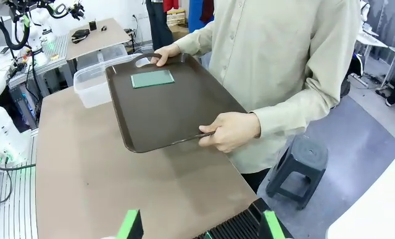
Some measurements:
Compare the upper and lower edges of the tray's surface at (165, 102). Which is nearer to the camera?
lower

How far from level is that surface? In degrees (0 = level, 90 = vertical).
6 degrees

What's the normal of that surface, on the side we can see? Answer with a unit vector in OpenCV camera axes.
x=0.12, y=-0.75, z=-0.65

